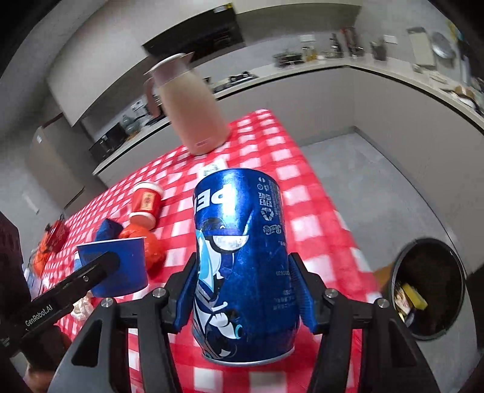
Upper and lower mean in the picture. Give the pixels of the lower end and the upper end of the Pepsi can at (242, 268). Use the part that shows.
(249, 365) and (236, 168)
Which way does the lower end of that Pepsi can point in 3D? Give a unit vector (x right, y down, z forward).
x=0.06, y=0.87, z=-0.50
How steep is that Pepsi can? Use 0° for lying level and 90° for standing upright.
17 degrees
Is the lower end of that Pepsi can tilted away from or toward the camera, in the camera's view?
toward
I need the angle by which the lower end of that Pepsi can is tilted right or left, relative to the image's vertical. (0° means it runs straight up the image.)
right by 4 degrees
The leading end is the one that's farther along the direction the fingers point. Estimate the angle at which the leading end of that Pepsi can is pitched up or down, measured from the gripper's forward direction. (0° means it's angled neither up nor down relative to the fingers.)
up by 49 degrees
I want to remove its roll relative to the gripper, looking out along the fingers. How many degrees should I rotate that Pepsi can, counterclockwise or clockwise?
turn it clockwise by 5 degrees
